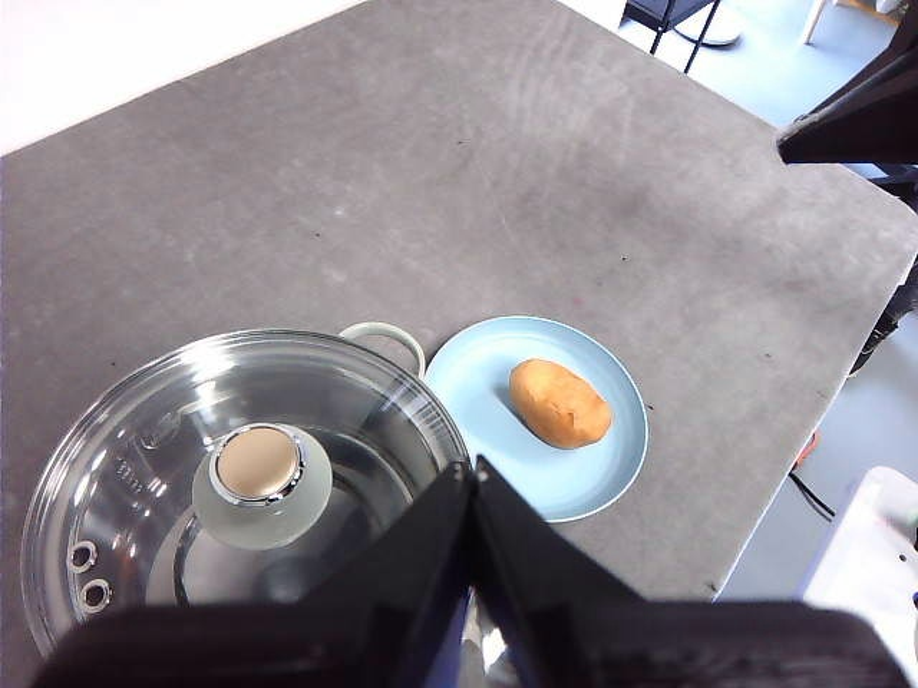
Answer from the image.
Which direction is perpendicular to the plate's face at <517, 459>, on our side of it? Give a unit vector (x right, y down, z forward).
[0.10, -0.55, -0.83]
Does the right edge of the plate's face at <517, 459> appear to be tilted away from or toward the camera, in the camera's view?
Away from the camera.
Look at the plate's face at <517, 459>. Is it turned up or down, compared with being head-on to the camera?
Up.
